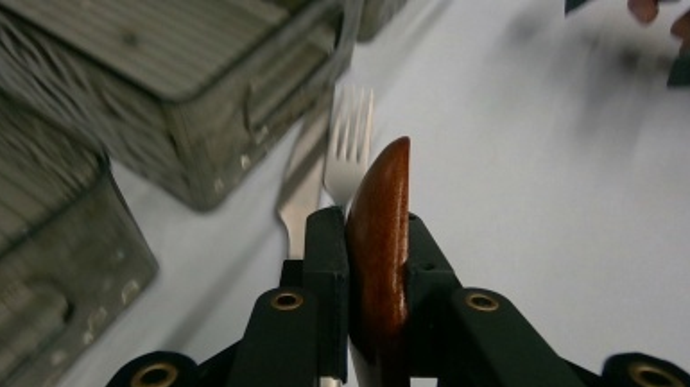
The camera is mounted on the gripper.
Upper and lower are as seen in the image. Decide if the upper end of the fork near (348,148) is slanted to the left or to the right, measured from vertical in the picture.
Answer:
right
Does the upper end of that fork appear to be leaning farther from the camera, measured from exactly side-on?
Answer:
yes
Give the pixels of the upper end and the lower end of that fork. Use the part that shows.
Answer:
(361,88) and (335,205)
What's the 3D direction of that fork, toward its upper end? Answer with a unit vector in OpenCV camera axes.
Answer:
(0.17, -0.80, 0.57)
